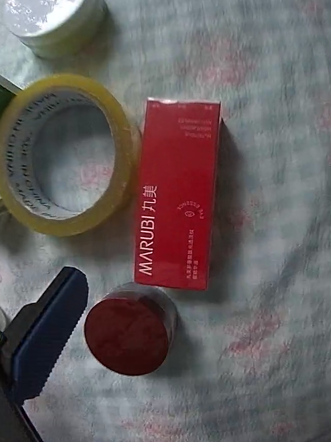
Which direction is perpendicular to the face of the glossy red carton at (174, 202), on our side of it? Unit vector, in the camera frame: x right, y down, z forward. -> [-0.11, 0.11, -0.99]
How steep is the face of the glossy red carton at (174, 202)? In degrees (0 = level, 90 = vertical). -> 2°
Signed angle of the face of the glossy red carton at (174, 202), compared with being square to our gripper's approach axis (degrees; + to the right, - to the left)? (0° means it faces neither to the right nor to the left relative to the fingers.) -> 3
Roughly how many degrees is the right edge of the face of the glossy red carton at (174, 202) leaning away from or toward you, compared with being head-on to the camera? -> 5° toward
